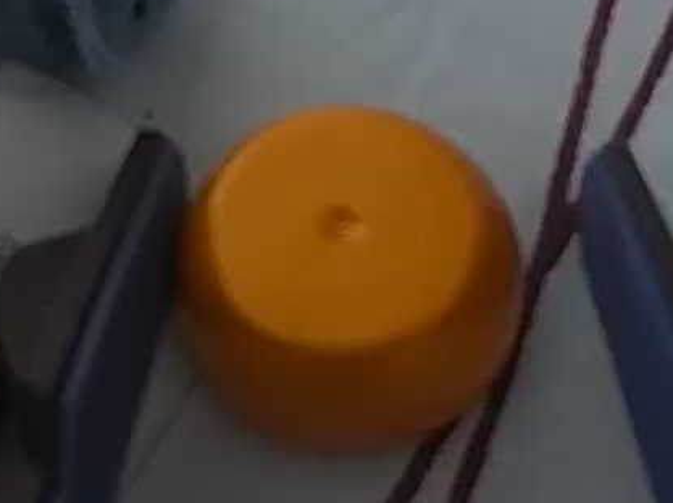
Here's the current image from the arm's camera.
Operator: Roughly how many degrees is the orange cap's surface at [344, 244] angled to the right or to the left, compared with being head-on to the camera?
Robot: 2° left
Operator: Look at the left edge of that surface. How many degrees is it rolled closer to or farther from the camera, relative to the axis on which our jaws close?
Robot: 0°
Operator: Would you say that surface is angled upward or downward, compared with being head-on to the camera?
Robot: up
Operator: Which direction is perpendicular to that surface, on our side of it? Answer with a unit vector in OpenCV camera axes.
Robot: [-0.04, -0.35, -0.93]
